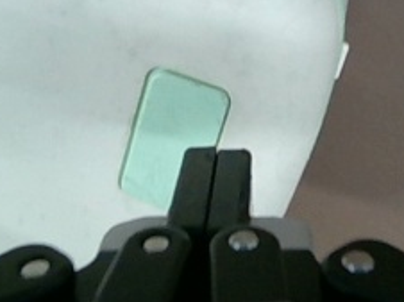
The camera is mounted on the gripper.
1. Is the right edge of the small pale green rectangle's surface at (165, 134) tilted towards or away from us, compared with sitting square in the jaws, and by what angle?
5 degrees towards
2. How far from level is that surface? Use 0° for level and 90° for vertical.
7 degrees
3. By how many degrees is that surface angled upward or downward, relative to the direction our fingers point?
4 degrees down
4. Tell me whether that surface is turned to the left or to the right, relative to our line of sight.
Left
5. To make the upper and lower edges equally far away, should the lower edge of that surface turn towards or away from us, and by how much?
Turn it 29 degrees towards us
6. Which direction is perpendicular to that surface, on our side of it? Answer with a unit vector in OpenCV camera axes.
x=-0.17, y=0.49, z=-0.86
